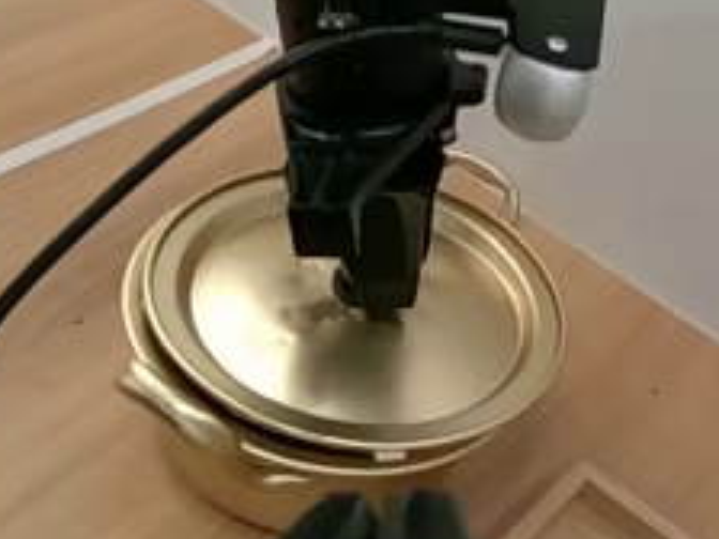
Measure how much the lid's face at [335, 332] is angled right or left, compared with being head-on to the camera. Right by 13°.
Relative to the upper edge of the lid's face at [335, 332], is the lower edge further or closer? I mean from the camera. Closer.
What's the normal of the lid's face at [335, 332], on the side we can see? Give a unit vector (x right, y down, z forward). x=0.17, y=-0.74, z=-0.65
